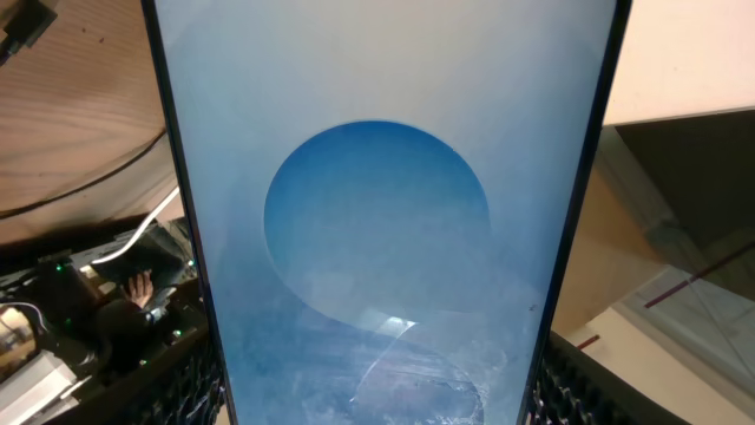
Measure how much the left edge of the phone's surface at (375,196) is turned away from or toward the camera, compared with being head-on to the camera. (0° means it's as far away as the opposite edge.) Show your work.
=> Normal (right, down, forward): (-0.04, 0.35, -0.94)
Result: away from the camera by 3 deg
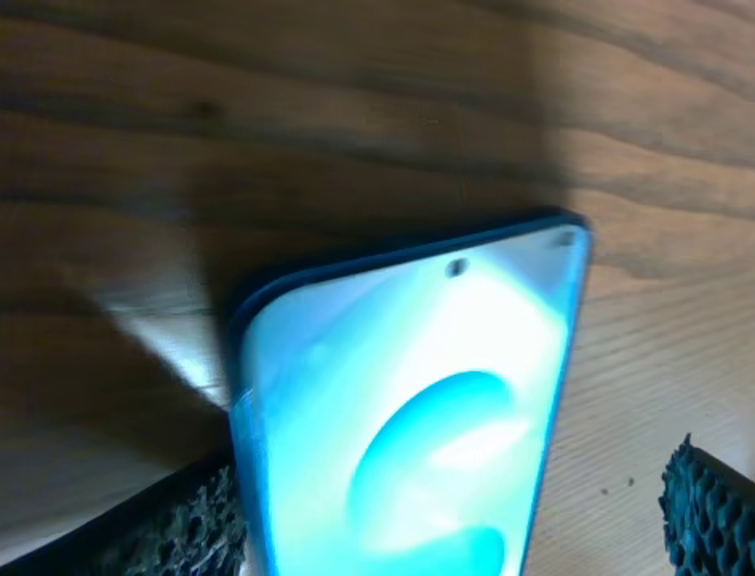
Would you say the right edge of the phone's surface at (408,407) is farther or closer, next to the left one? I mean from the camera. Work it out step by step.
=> Normal (right, down, forward): (0.46, 0.40, -0.79)
Result: farther
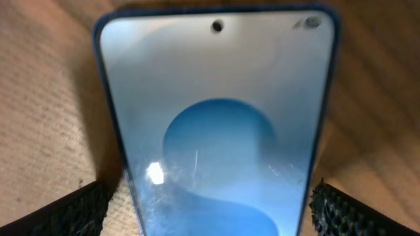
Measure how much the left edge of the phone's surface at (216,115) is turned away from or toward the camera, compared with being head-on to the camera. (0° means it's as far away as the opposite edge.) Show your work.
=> Normal (right, down, forward): (0.05, 0.40, -0.92)
Result: toward the camera by 5 deg
